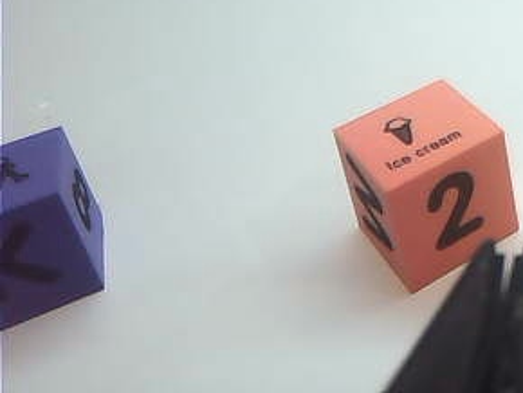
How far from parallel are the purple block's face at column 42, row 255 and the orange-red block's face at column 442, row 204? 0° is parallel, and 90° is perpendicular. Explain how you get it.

Normal (right, down, forward): x=0.23, y=0.54, z=-0.81
Other normal: x=0.32, y=0.50, z=-0.81
Result: 5 degrees

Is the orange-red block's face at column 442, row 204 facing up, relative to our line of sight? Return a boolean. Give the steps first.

Normal (right, down, forward): x=0.32, y=0.50, z=-0.81
Result: false

